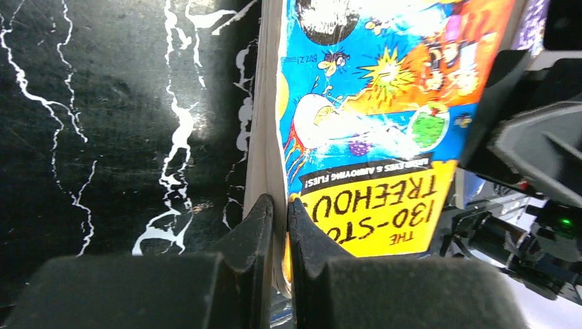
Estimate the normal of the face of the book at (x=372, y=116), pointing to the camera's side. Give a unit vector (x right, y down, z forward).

(0.34, 0.33, -0.88)

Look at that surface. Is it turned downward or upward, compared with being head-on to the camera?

Downward

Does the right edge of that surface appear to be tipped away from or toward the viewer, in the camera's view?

Away from the viewer

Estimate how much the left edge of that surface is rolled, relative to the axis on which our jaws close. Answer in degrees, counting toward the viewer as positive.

19

